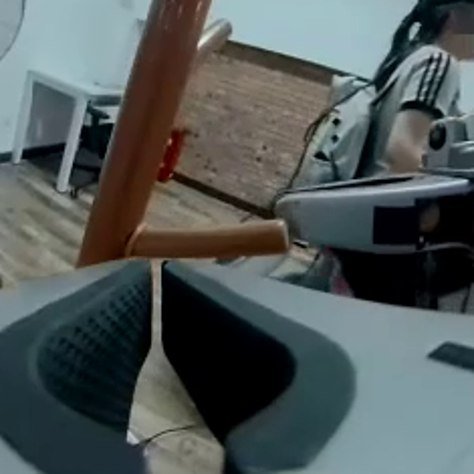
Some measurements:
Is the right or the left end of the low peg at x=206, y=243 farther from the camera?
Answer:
Left.
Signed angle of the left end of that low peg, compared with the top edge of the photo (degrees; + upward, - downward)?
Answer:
-2
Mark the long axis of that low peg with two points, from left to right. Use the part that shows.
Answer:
x=126, y=244 and x=289, y=237
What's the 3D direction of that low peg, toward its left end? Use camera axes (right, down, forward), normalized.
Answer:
x=-0.98, y=0.07, z=0.19
